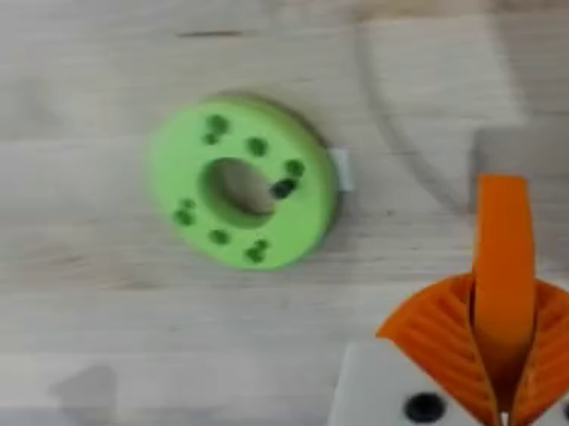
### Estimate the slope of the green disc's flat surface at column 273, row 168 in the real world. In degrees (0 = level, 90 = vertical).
1 deg

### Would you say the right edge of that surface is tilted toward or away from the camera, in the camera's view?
toward

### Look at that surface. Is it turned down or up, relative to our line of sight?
down

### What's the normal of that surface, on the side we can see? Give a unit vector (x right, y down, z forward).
[-0.37, 0.42, -0.83]

